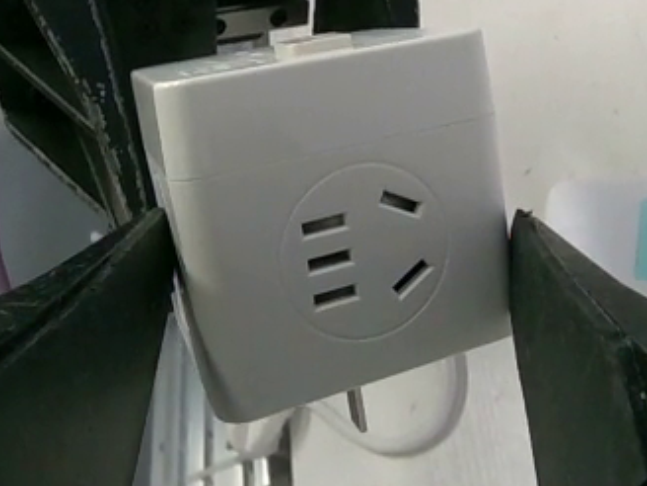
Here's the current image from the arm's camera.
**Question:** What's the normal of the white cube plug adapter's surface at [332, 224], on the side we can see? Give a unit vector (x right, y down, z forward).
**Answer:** (0.22, 0.24, -0.94)

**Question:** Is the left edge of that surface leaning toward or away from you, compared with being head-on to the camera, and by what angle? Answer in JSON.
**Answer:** {"direction": "toward", "degrees": 14}

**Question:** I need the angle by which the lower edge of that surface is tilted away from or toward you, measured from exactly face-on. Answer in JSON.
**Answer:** {"direction": "away", "degrees": 13}

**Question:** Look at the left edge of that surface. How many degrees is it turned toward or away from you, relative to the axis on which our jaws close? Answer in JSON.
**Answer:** {"direction": "toward", "degrees": 17}

